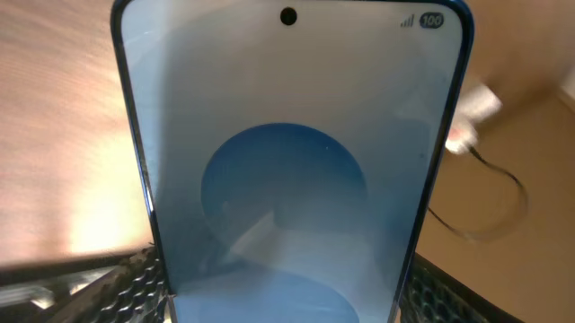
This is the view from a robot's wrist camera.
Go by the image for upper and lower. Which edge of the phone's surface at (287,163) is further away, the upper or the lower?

Lower.

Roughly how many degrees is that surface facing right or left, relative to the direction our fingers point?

2 deg left.

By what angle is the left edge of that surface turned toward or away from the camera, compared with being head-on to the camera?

2 deg away.

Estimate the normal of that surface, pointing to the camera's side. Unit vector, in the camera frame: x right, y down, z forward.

(-0.04, 0.37, -0.93)

